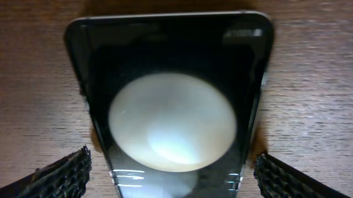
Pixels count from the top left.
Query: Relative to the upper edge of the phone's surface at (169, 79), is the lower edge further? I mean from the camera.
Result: yes
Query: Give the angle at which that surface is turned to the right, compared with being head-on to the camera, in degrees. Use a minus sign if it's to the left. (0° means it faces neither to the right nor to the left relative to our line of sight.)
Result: -7
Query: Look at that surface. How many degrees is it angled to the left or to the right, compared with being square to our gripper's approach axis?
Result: left by 4°
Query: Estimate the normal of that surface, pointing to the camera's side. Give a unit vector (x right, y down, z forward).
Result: [-0.08, 0.37, -0.93]
